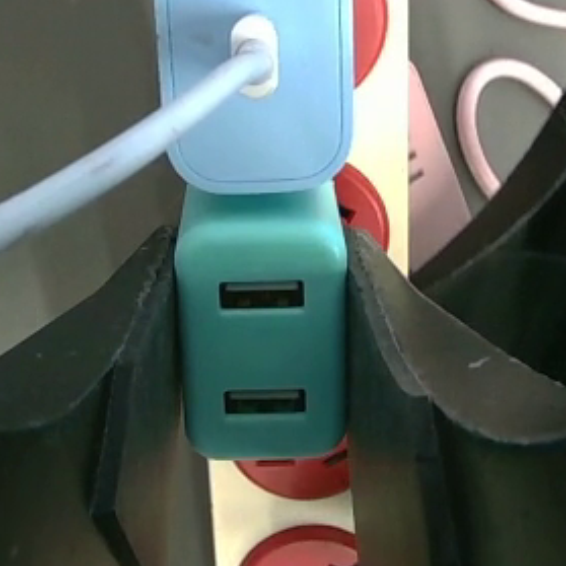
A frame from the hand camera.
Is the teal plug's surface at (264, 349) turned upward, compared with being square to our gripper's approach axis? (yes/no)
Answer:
Yes.
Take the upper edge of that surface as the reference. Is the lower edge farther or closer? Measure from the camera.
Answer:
Farther.
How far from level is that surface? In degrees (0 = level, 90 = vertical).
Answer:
40 degrees.
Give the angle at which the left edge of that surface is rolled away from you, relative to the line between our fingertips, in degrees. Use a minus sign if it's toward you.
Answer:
-3
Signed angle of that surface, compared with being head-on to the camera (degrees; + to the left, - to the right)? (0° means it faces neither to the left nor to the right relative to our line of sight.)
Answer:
-3
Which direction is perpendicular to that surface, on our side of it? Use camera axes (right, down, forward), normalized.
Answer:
[0.07, 0.39, -0.92]
